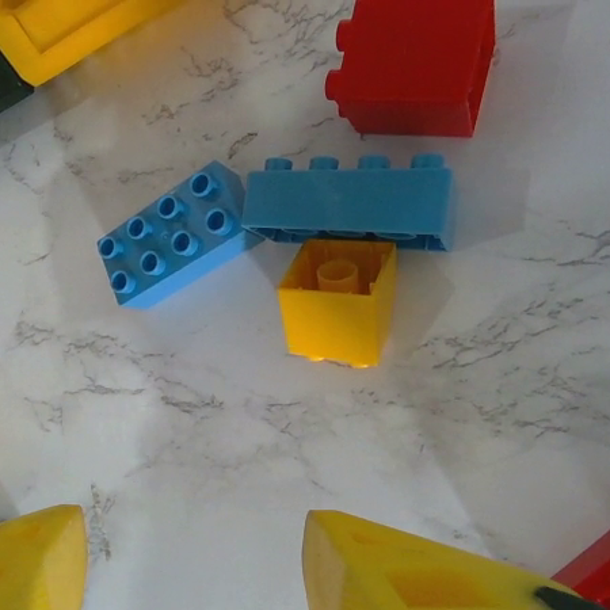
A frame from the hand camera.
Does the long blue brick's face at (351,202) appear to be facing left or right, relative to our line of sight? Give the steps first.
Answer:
Normal (right, down, forward): [-0.30, -0.08, -0.95]
Result: Left
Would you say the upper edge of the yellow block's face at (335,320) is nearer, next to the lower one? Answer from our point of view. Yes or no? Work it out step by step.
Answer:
Normal (right, down, forward): [-0.29, 0.60, -0.75]
Result: Yes
